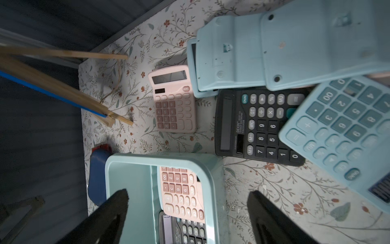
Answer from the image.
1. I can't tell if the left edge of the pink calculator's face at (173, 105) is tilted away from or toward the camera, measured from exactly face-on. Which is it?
away from the camera
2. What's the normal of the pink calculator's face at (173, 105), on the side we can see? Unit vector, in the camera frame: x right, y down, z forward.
[-0.45, 0.17, -0.88]
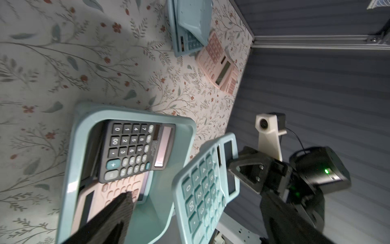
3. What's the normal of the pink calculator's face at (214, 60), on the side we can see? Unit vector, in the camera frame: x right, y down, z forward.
[0.66, 0.26, -0.71]
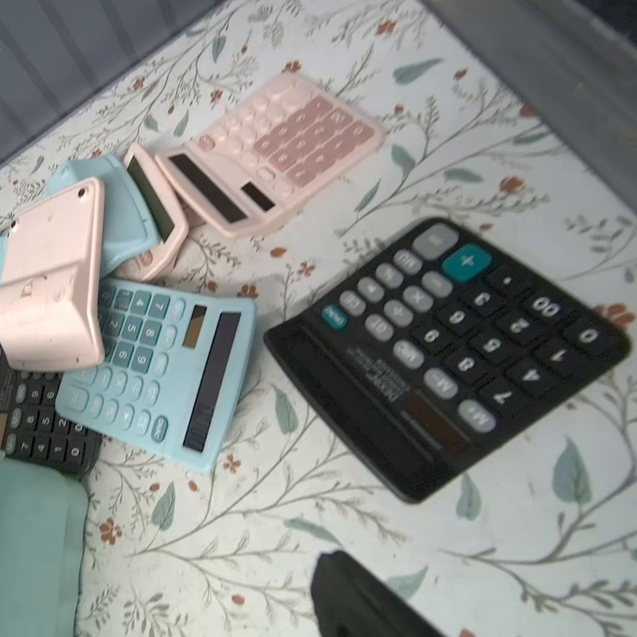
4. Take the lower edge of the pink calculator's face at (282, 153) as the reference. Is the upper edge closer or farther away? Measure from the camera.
farther away
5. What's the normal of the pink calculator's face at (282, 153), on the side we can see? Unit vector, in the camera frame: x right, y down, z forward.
[0.05, -0.45, -0.89]
